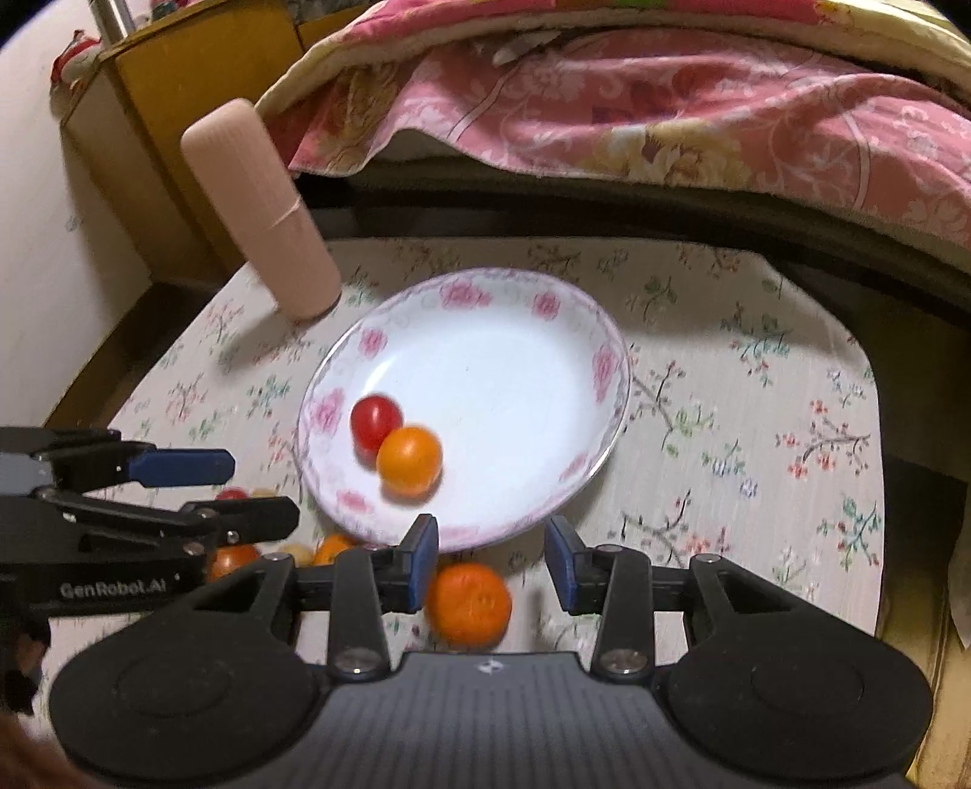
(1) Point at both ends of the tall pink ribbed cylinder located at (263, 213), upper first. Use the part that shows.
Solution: (210, 112) and (322, 315)
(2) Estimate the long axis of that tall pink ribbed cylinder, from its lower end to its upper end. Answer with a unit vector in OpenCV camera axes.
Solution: [-0.19, -0.59, -0.79]
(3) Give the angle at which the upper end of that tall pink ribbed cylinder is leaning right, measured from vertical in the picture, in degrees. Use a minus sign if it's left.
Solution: -29
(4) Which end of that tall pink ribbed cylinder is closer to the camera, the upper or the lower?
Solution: the upper end
